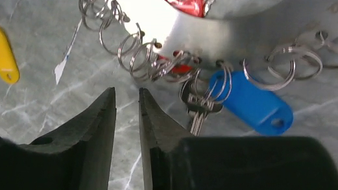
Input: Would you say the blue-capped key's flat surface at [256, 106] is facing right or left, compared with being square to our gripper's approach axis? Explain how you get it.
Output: Normal (right, down, forward): (-0.20, 0.45, -0.87)
Fingers: (-0.07, -0.84, 0.53)
Result: Left.
